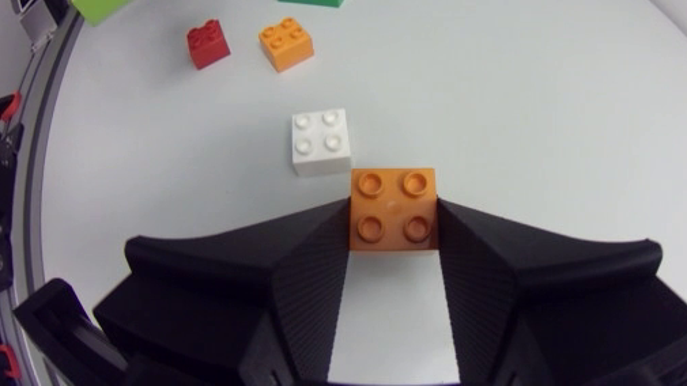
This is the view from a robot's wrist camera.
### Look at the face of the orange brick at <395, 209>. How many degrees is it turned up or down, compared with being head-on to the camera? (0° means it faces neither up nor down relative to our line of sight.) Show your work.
Normal (right, down, forward): (-0.13, -0.23, -0.96)
Result: up by 10°

